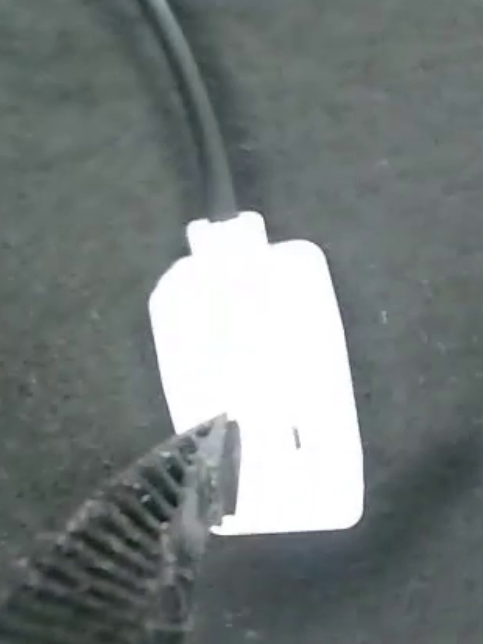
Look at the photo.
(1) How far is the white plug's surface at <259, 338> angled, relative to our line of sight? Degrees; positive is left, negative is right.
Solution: -4
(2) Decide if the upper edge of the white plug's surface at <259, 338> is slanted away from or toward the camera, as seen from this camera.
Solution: toward
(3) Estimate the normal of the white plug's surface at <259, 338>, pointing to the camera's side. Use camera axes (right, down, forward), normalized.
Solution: x=0.05, y=0.37, z=-0.93
